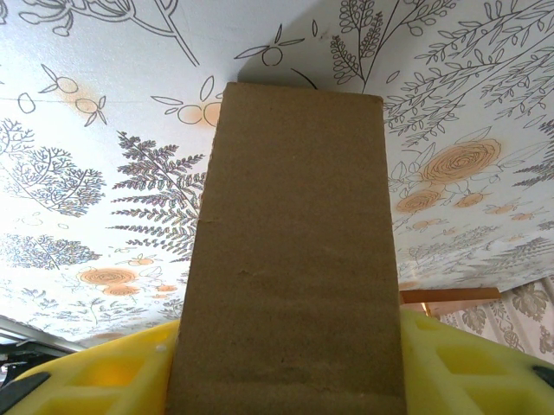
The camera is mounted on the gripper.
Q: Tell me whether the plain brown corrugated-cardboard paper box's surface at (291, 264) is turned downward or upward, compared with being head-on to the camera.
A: Upward
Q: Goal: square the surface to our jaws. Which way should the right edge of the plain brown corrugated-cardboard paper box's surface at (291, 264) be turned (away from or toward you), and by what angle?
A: Turn it 6° toward me
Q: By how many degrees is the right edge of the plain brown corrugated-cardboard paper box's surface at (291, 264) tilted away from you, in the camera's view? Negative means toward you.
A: 7
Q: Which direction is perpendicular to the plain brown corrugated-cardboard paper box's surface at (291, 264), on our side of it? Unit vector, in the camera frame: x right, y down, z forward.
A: (0.07, -0.37, -0.93)
